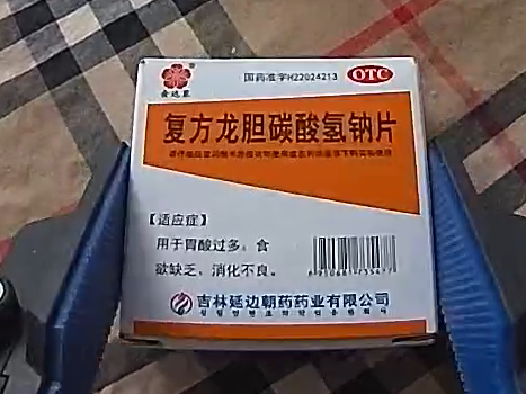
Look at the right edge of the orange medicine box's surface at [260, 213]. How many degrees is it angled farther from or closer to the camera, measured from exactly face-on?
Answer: closer to the camera by 2°
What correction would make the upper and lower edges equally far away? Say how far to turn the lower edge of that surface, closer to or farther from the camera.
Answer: turn it farther from the camera by 12°
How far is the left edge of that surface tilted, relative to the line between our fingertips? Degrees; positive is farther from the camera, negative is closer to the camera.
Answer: 1
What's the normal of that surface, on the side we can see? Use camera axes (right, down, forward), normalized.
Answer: x=-0.03, y=-0.23, z=-0.97
